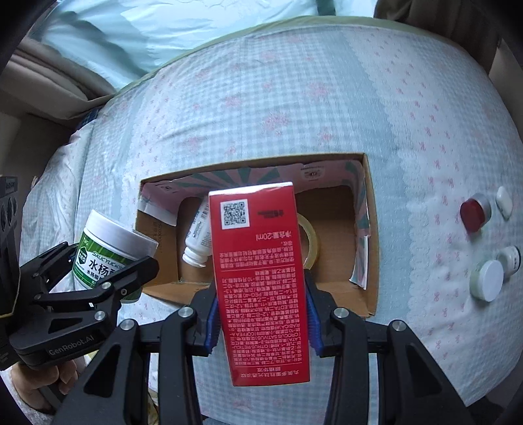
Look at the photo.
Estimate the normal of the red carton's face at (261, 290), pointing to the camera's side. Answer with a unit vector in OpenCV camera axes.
x=-0.06, y=-0.20, z=-0.98
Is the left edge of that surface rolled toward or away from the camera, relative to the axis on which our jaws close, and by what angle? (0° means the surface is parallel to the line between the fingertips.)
3° away.
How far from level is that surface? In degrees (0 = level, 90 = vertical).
14°.
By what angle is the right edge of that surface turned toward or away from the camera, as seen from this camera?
3° toward.
